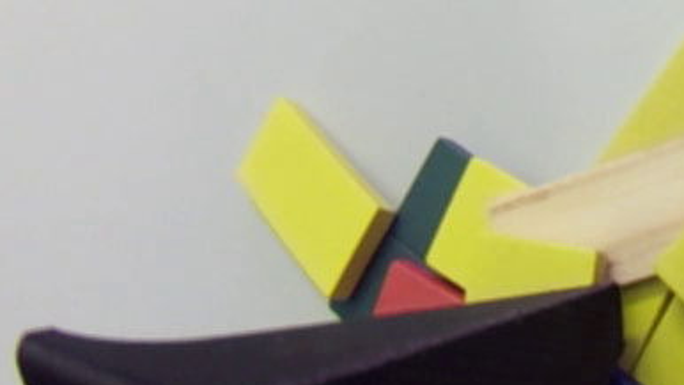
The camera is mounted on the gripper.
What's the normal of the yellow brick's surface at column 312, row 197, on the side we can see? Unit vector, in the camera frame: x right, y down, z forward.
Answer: (-0.65, -0.20, -0.74)
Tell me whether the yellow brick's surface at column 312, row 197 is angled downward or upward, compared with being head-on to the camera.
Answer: up
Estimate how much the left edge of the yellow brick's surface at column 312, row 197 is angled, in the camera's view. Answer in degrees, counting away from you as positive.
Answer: 43
